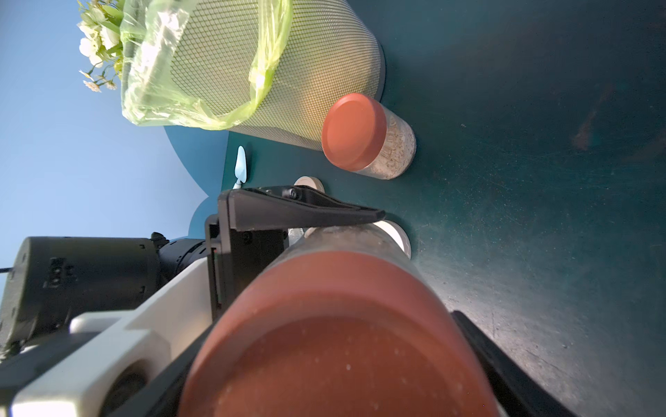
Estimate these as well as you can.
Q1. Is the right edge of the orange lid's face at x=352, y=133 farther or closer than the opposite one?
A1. Closer.

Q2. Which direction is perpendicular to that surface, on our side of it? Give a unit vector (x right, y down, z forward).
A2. x=-0.67, y=-0.05, z=-0.74

